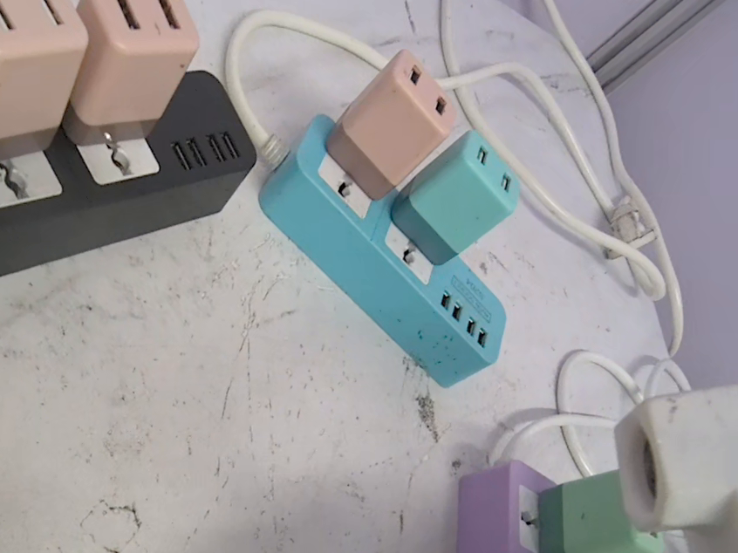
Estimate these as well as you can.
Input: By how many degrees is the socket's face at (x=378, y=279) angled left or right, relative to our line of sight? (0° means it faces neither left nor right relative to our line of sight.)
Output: Left by 12 deg.
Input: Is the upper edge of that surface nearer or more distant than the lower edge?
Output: Nearer.
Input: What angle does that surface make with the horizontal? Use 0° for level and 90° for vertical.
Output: 88 deg.
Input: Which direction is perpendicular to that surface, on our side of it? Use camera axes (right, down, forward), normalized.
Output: (-0.18, 0.56, -0.81)
